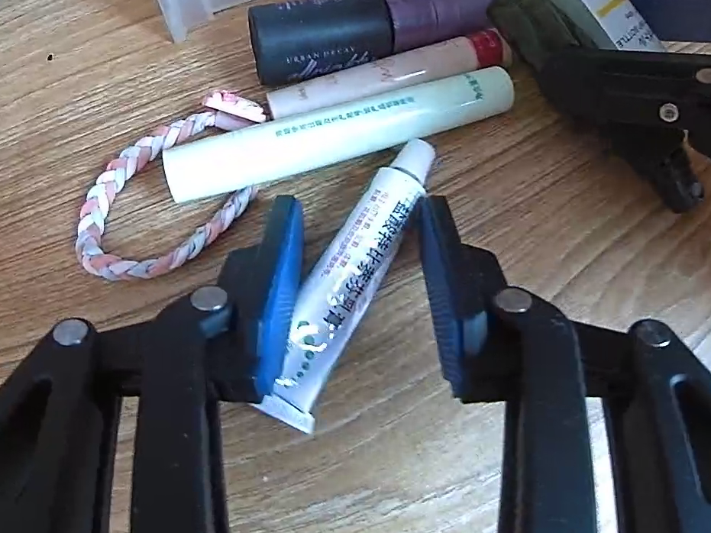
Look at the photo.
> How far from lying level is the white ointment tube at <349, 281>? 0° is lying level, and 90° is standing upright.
0°
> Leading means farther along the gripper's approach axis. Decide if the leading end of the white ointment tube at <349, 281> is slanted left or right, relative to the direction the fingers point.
right
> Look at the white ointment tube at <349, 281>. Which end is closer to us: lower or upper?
lower
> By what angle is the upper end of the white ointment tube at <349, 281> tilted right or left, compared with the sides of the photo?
right by 26°
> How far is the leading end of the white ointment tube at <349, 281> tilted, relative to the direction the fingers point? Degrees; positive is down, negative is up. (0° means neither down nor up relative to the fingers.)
-38
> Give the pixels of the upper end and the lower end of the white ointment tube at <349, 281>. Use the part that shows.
<417, 138> and <277, 420>
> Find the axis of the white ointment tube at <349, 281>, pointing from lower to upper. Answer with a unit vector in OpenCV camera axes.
[0.42, -0.87, 0.24]
